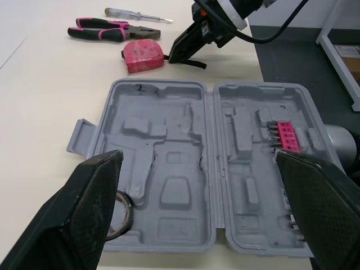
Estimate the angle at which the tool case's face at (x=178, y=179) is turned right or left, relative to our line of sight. 1° left.
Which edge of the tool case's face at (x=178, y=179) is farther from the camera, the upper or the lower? Upper.
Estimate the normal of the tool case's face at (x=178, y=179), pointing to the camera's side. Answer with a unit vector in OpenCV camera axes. (-0.02, -0.59, -0.81)
